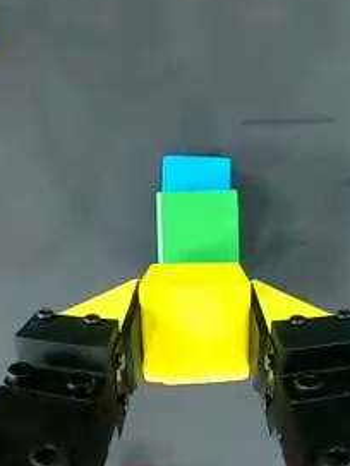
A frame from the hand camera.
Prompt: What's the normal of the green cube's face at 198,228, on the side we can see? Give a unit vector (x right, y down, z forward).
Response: [-0.06, 0.10, -0.99]

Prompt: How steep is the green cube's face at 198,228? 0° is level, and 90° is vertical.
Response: 1°

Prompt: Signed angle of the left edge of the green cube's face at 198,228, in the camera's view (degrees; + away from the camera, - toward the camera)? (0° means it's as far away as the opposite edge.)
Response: 0

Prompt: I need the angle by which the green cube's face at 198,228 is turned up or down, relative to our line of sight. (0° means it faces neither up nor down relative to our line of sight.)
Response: down by 5°

